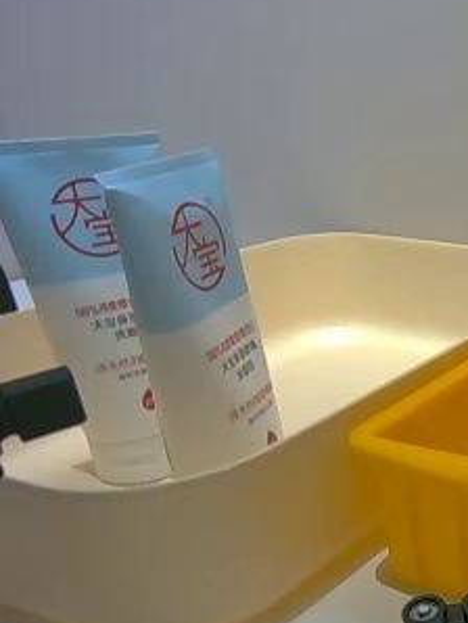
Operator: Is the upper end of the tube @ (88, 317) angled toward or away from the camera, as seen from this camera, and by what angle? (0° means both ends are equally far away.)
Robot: Toward the camera by 11 degrees
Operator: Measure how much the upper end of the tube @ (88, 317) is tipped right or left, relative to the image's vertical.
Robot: Left by 18 degrees
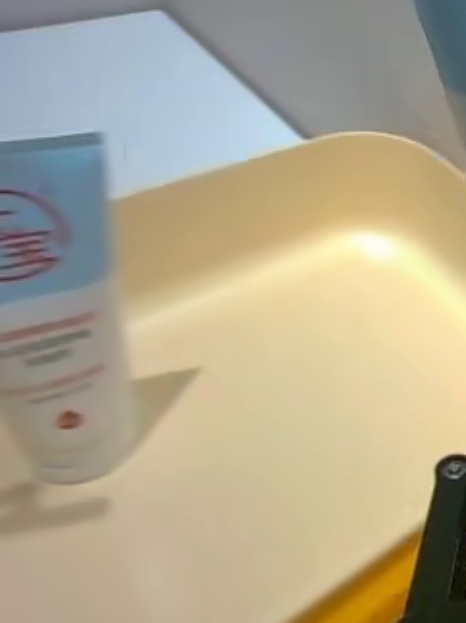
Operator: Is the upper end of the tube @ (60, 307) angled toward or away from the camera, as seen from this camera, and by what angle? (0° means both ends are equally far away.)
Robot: Toward the camera by 36 degrees
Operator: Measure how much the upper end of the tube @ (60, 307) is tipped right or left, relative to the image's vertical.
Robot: Left by 5 degrees
